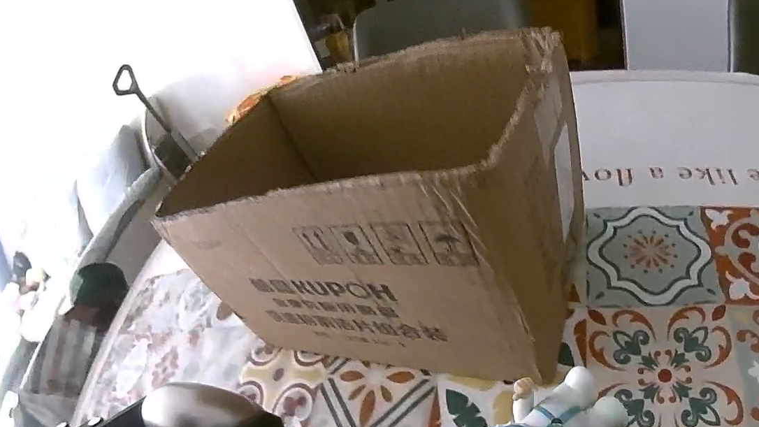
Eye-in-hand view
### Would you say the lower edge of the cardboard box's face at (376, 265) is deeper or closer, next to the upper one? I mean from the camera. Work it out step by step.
Normal (right, down, forward): [-0.40, 0.69, -0.61]
Result: Deeper

